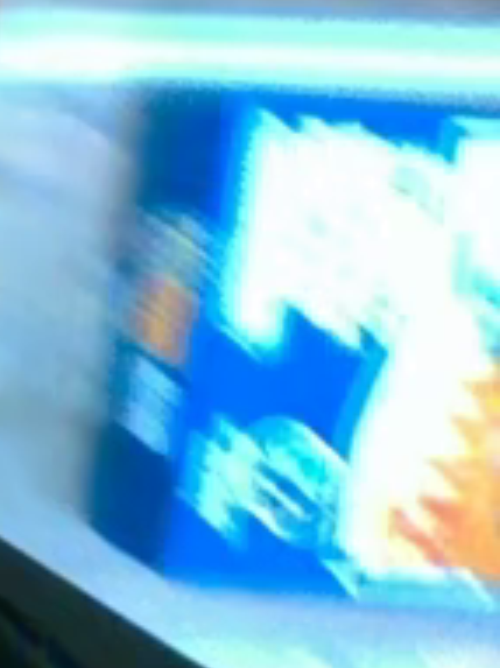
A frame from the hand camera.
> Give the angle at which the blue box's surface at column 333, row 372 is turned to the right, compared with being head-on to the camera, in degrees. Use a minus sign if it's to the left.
42
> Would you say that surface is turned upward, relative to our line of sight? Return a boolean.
false
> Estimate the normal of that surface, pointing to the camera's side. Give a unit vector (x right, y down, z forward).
[0.62, 0.19, -0.76]
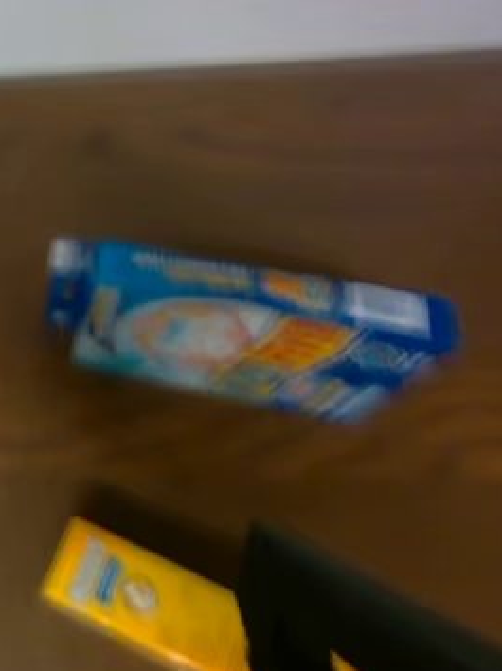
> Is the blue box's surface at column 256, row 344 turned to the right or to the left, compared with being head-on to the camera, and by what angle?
5° left
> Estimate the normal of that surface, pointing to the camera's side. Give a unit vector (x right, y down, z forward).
[-0.05, 0.84, -0.54]
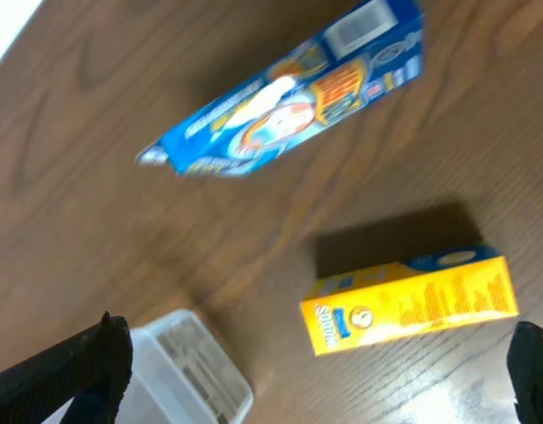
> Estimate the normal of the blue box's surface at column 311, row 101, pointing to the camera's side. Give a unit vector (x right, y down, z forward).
[0.42, 0.90, -0.14]
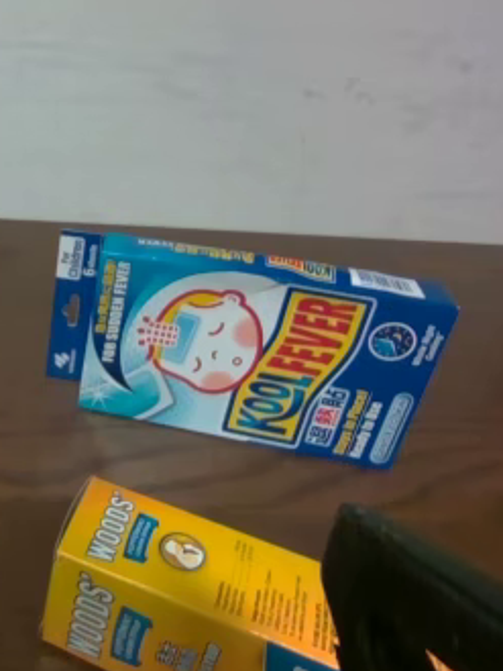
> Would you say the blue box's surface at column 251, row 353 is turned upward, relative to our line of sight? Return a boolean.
false
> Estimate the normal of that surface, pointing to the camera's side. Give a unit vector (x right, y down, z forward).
[0.07, 0.47, -0.88]
